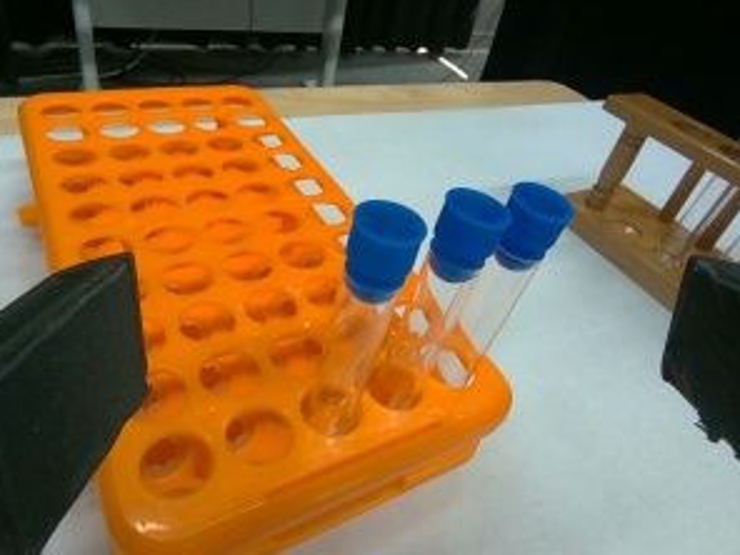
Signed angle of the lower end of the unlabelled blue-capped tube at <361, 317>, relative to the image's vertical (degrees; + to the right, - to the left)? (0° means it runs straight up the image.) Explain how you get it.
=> Ends: lower <325, 435>; upper <395, 203>
Result: -17
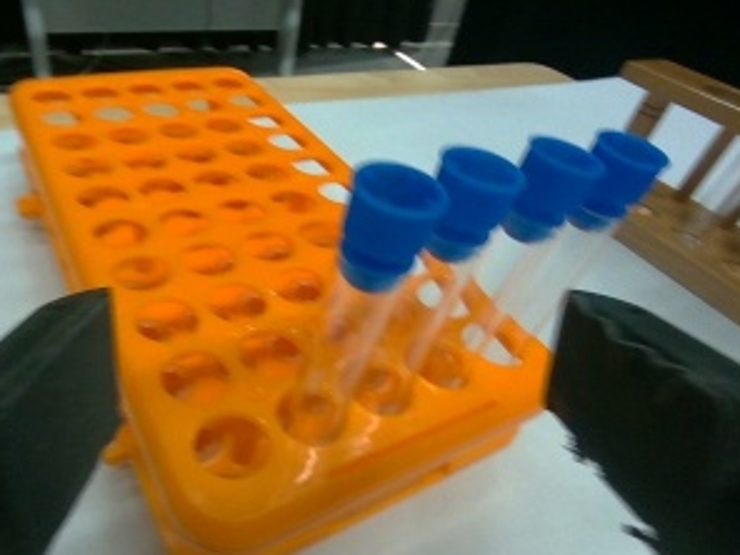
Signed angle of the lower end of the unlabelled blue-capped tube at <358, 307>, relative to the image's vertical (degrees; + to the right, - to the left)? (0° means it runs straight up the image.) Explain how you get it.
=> Ends: lower <311, 444>; upper <407, 167>
Result: -19
